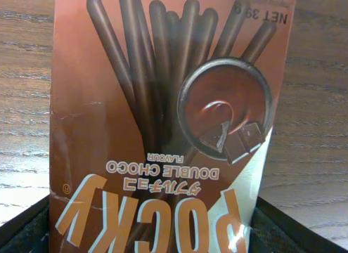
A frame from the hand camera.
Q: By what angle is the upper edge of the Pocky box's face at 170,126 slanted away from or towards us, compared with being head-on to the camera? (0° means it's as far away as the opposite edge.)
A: Towards us by 4 degrees.
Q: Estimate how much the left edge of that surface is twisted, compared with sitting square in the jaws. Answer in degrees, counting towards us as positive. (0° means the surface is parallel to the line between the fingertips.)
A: 4
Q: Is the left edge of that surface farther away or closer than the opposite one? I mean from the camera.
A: Closer.
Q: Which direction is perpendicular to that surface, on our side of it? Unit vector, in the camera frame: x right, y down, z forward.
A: [0.18, 0.07, -0.98]
